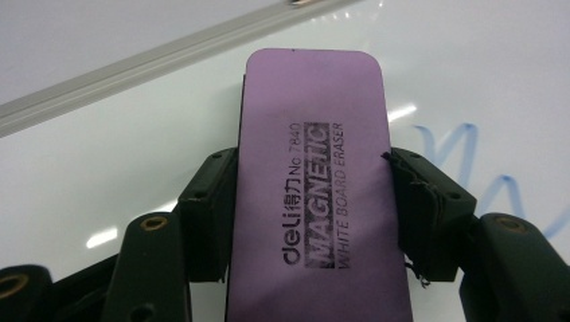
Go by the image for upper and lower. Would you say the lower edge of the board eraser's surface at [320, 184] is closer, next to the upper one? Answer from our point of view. yes
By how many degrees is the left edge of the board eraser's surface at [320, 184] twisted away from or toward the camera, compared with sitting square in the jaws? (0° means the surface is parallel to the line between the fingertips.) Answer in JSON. {"direction": "toward", "degrees": 2}
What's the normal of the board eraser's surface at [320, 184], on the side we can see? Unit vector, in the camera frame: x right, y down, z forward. [0.04, -0.36, -0.93]
